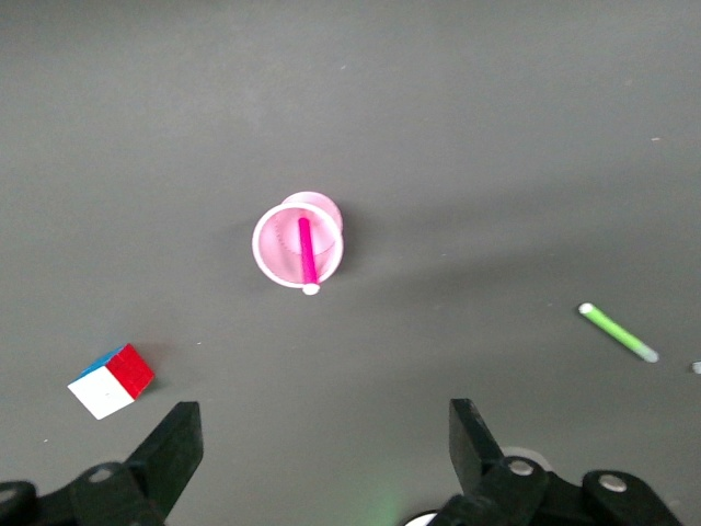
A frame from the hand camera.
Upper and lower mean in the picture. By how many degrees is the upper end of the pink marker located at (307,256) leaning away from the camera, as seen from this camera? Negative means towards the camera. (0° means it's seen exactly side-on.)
32
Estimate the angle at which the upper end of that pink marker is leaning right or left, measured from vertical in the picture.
6° left
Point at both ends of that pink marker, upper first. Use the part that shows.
(303,217) and (311,294)
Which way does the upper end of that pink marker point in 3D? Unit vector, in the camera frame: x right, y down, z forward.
[-0.14, -0.85, 0.51]
